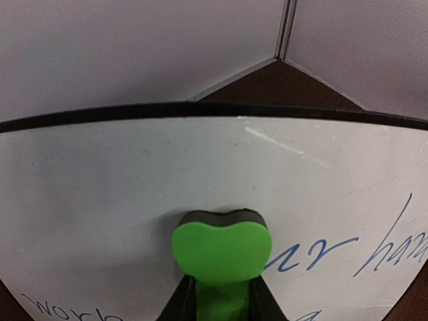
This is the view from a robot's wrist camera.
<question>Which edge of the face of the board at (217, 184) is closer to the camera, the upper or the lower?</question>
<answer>upper</answer>
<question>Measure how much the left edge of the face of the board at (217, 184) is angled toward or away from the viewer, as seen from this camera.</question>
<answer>4° toward</answer>
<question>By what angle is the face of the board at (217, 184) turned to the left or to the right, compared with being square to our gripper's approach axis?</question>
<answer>5° right</answer>
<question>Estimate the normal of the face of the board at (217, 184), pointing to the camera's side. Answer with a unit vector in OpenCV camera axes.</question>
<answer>(0.05, 0.34, -0.94)</answer>
